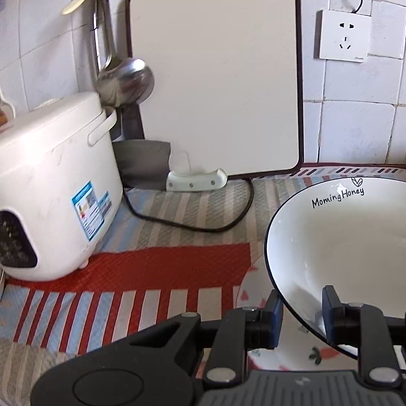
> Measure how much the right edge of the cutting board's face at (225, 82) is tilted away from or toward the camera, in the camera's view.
4 deg toward
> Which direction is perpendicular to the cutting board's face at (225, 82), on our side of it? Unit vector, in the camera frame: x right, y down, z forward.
x=-0.12, y=0.48, z=-0.87
